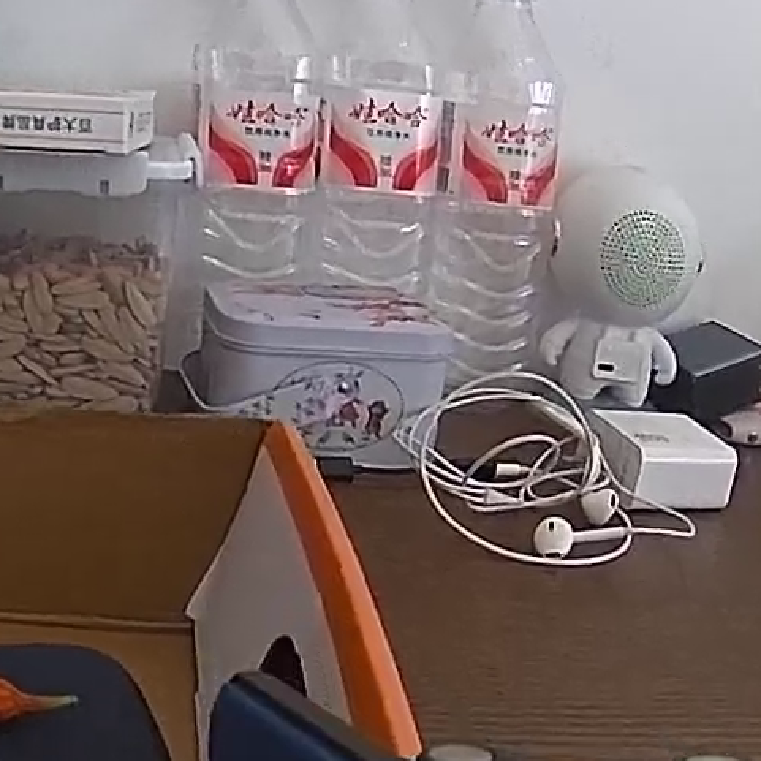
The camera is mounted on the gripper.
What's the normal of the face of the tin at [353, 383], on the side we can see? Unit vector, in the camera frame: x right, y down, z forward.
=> x=0.34, y=0.19, z=-0.92
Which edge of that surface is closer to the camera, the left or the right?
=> Left.
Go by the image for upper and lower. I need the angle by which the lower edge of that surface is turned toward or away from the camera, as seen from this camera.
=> 12° away.
